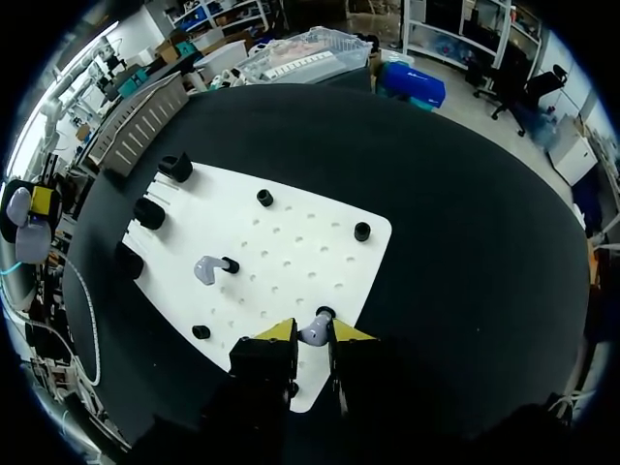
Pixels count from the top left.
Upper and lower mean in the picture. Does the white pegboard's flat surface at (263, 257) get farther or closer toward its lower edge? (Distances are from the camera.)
Closer.
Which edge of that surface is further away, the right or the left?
Left.
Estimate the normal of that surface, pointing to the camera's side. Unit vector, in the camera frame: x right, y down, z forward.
(-0.17, -0.35, -0.92)
